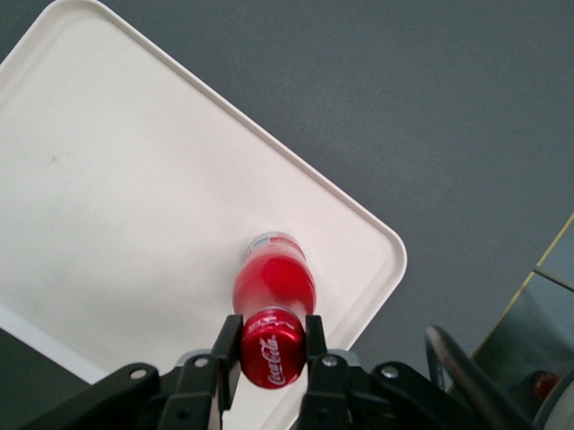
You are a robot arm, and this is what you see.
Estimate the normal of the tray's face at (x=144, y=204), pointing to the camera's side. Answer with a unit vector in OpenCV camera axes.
(0.11, 0.05, -0.99)
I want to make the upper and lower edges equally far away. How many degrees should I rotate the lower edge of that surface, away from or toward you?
Turn it toward me by 1°
